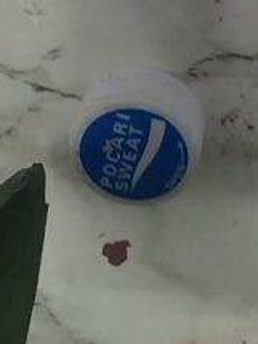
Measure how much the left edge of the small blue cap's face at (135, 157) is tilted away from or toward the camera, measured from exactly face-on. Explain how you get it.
Normal (right, down, forward): [-0.13, 0.53, -0.84]
Result: away by 8°
